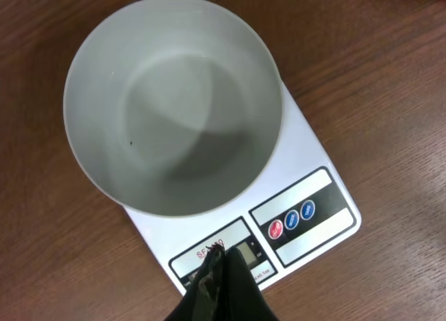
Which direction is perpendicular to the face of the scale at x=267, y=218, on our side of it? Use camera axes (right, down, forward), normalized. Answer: [0.02, 0.11, -0.99]
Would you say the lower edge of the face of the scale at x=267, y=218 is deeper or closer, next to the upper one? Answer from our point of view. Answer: Deeper
